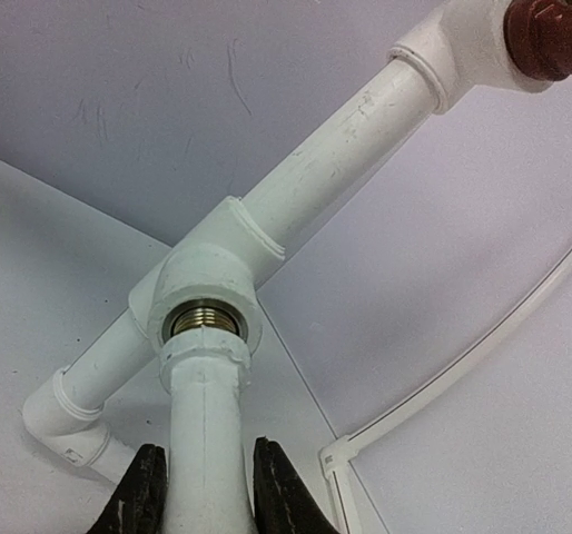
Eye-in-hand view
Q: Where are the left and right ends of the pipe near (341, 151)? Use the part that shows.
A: (261, 227) and (421, 75)
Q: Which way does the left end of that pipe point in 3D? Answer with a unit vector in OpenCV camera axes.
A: [-0.74, 0.67, 0.09]
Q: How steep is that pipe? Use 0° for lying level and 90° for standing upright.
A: 84°
